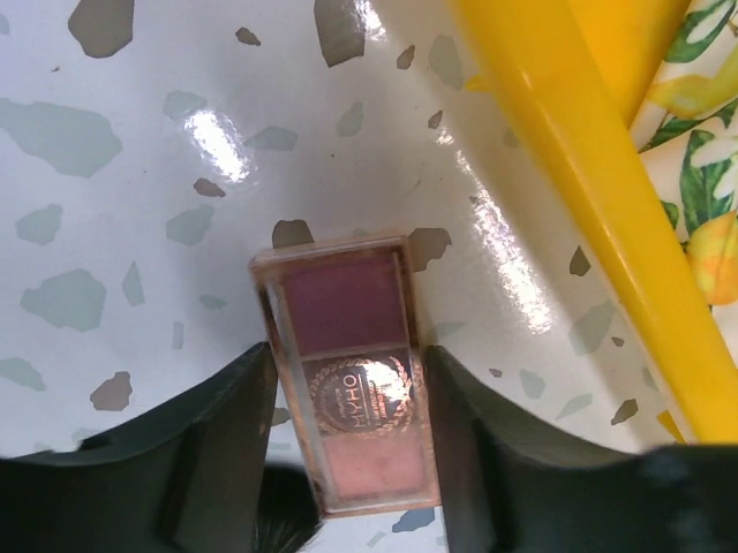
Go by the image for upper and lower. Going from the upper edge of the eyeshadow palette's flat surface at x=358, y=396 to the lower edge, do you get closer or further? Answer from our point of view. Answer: further
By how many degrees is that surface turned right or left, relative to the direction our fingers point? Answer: left by 2°
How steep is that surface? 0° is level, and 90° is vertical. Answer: 2°
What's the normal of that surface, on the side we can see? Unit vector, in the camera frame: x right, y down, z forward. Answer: (-0.04, 0.35, -0.93)
